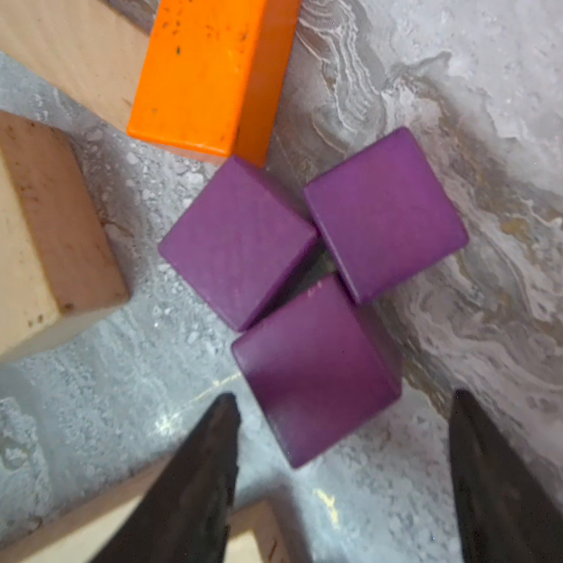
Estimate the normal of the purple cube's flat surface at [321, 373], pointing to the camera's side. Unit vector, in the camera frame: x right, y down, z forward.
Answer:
[-0.22, 0.07, -0.97]
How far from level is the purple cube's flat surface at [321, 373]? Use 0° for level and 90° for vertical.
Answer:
2°
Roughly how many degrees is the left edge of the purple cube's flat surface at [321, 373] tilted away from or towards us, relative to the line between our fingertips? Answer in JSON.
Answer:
{"direction": "away", "degrees": 5}
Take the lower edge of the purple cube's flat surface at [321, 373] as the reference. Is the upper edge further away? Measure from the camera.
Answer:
No
